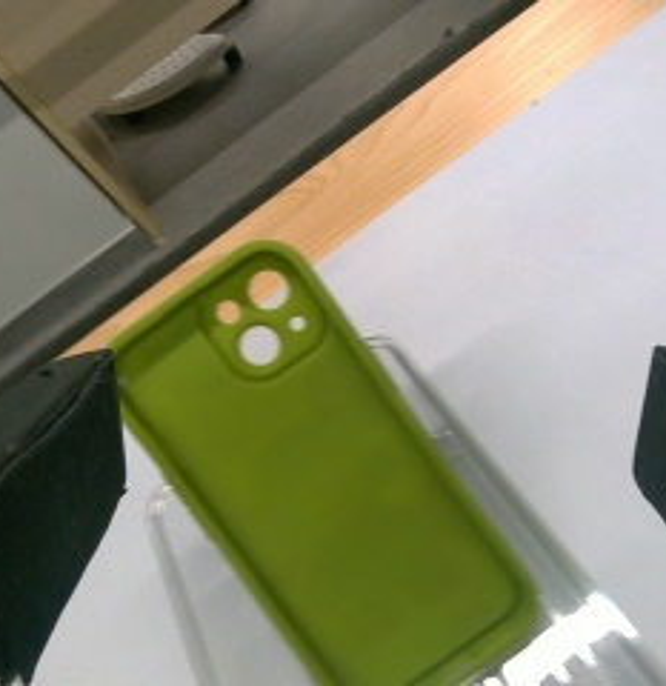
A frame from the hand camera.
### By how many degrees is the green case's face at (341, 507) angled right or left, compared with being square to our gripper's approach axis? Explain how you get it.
Normal (right, down, forward): x=0.01, y=0.06, z=-1.00
Fingers: x=-0.03, y=-0.30, z=0.95
Result: Left by 1 degree.

